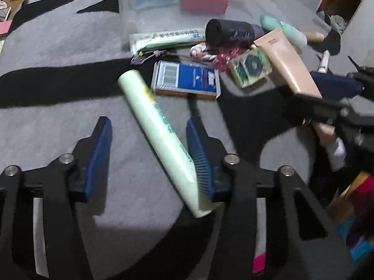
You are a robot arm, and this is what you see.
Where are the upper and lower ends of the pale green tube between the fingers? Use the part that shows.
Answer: (128, 71) and (205, 215)
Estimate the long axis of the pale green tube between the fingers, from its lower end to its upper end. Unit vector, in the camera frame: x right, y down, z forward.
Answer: [-0.49, -0.85, 0.19]
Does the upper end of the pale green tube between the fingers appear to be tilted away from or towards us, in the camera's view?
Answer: Away.
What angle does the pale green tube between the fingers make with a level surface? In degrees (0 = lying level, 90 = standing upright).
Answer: 1°.
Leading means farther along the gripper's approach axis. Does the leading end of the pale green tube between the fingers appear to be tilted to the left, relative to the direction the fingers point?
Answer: Yes.
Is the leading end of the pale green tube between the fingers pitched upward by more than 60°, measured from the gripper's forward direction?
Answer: No.
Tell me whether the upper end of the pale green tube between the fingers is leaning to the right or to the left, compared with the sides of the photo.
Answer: Left.
